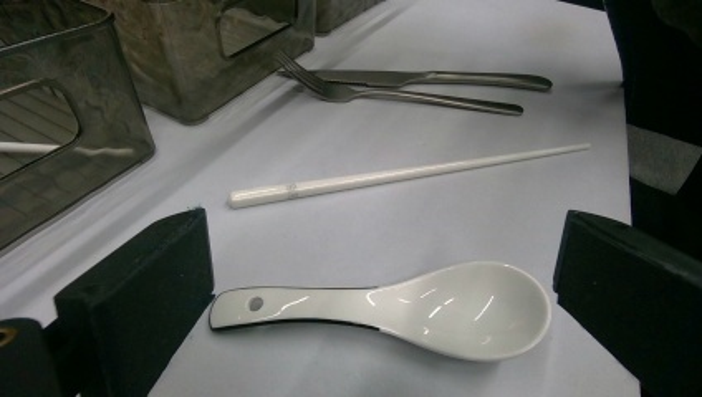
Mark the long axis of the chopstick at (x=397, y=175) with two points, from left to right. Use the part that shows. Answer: (x=227, y=201) and (x=590, y=146)
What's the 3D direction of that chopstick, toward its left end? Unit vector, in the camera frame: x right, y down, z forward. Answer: [-0.95, 0.16, -0.28]
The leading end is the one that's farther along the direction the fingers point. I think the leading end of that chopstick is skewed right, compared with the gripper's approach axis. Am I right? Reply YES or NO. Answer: YES
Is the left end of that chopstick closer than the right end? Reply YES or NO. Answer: YES
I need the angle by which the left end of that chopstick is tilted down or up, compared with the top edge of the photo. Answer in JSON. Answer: {"direction": "down", "degrees": 9}
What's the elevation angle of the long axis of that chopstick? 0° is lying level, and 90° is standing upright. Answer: 1°
